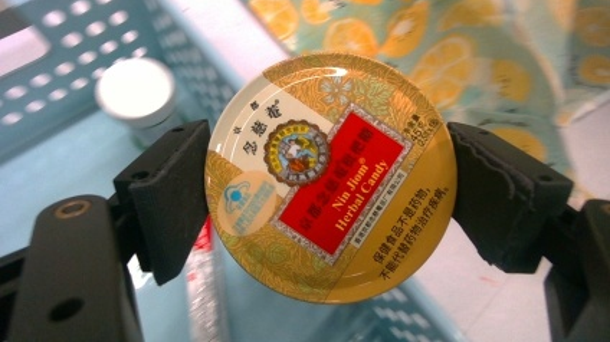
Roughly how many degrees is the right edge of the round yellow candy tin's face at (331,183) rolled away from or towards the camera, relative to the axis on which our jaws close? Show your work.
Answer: Normal (right, down, forward): x=-0.01, y=0.03, z=-1.00
Line between the fingertips: x=1.00, y=0.00, z=0.00
Result: 0 degrees.
